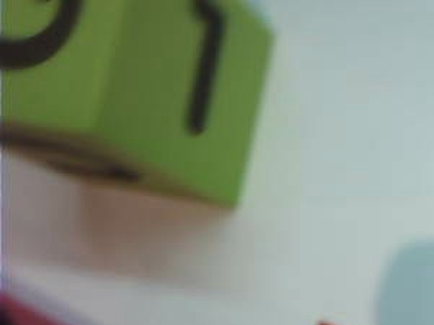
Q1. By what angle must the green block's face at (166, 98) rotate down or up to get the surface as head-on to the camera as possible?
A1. Turn it up by 3 deg.

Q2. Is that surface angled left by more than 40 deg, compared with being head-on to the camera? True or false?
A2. False.

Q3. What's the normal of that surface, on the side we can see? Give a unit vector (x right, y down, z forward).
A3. x=0.79, y=0.08, z=-0.61

